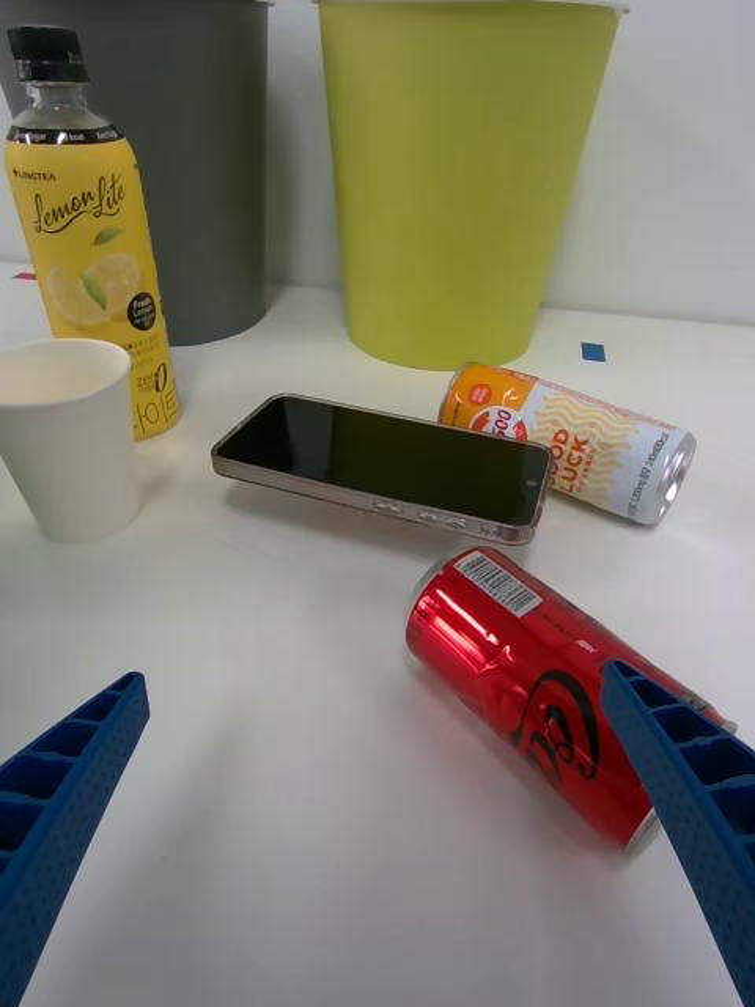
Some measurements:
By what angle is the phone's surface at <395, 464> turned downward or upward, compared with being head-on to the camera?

57° upward

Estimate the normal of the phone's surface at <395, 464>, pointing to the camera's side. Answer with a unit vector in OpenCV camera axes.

(0.03, -0.80, -0.59)

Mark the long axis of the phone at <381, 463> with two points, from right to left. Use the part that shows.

<543, 502> and <218, 424>

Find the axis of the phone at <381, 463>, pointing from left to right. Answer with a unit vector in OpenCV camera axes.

(0.93, 0.24, -0.29)

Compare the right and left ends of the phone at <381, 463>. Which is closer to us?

The right end

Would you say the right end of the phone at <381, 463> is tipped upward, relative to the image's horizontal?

No

